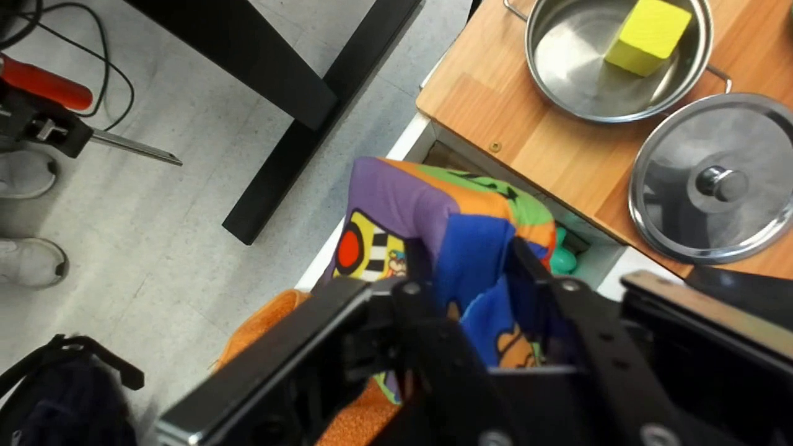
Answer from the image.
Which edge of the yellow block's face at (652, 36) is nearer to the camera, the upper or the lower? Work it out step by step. Normal (right, down, forward): (-0.22, -0.07, -0.97)
Result: The lower edge.
